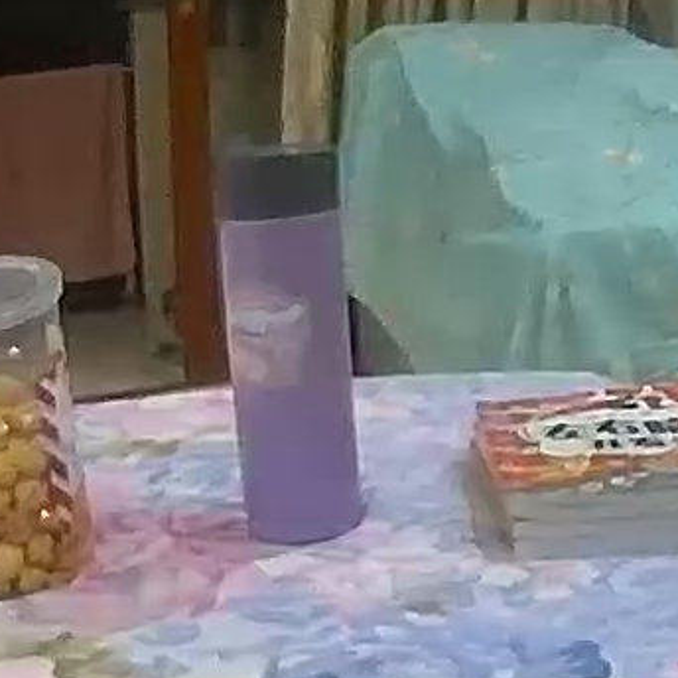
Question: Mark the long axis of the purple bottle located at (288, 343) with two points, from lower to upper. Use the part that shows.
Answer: (310, 543) and (274, 142)

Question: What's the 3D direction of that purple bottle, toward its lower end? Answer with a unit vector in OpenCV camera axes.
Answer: [0.09, 0.98, 0.18]

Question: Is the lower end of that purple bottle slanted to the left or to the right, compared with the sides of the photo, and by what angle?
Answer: Right by 5°.

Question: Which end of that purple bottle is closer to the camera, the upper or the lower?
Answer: Upper.

